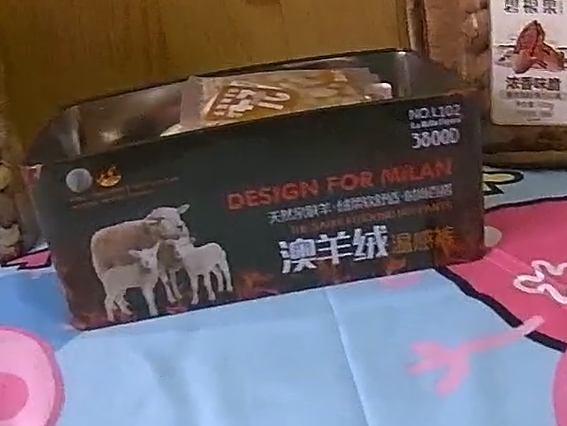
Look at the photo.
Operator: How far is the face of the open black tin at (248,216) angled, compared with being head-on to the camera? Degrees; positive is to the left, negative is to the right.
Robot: -5
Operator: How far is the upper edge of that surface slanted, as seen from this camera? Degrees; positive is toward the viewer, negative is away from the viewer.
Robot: 22
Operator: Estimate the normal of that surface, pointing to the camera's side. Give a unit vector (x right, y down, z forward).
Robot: [0.13, 0.36, -0.92]
